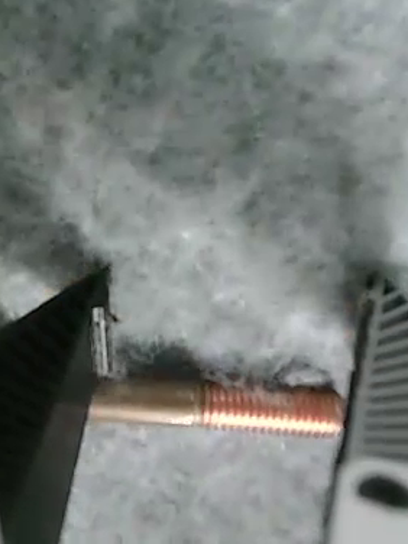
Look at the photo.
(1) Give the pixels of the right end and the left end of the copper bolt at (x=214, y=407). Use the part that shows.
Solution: (x=344, y=417) and (x=91, y=398)
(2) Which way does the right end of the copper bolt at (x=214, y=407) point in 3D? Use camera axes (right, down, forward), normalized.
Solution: (1.00, 0.05, 0.04)
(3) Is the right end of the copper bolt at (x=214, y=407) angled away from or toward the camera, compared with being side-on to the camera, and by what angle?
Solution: 4° away
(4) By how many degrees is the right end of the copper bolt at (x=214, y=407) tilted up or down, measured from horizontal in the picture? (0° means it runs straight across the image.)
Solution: 4° down
